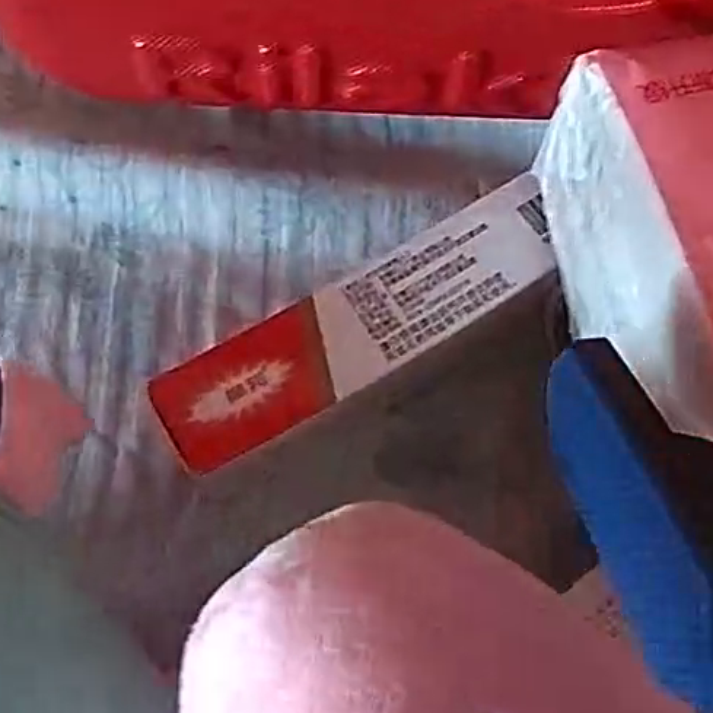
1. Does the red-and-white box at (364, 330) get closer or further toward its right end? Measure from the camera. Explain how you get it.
Ends: right (557, 215); left (167, 435)
Axis, left to right (right, down, forward): (0.85, -0.48, 0.22)
Result: further
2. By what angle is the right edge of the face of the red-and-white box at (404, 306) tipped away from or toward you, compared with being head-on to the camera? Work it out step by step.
Normal (right, down, forward): (0.09, -0.29, -0.95)
Result: 9 degrees away
